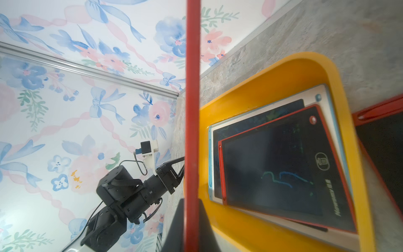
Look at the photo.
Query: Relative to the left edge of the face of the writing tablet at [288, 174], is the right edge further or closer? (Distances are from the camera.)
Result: closer
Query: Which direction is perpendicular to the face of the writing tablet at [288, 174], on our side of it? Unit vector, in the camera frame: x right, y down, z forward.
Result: [-0.86, -0.14, -0.50]
